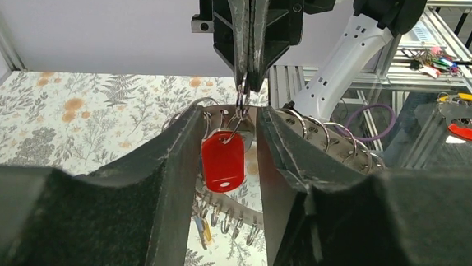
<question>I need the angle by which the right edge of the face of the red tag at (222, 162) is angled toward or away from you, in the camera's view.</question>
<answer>4° away</answer>
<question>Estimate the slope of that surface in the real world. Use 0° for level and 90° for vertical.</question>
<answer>59°</answer>
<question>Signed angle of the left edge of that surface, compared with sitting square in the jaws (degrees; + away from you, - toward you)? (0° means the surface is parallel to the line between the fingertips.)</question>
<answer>-5</answer>
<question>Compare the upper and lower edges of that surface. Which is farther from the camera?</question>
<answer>Lower</answer>
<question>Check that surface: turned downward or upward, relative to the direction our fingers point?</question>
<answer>Up</answer>
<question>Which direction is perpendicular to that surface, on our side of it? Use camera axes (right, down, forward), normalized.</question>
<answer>[0.10, 0.34, -0.94]</answer>
